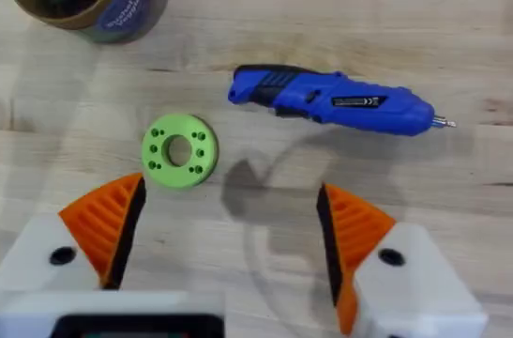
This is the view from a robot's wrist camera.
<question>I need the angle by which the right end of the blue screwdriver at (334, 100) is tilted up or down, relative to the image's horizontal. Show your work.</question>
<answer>Ends: right (455, 125); left (232, 78)
Result: 12 degrees down</answer>
